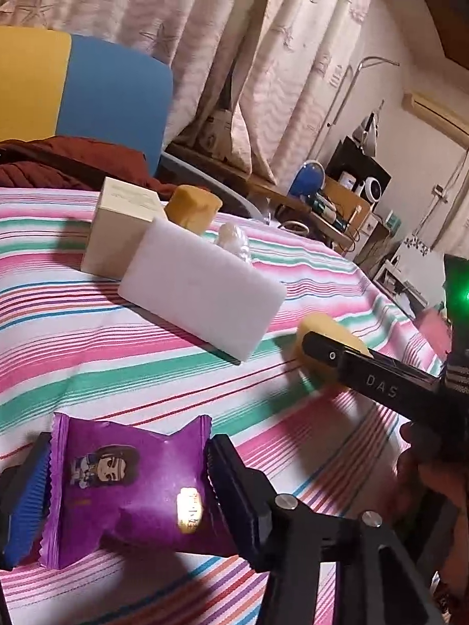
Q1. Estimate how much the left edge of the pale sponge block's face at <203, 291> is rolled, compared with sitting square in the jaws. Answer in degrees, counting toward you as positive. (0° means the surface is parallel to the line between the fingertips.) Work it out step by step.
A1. Normal (right, down, forward): x=0.11, y=0.20, z=-0.97
Line between the fingertips: x=0.94, y=0.03, z=0.33
Result: -12

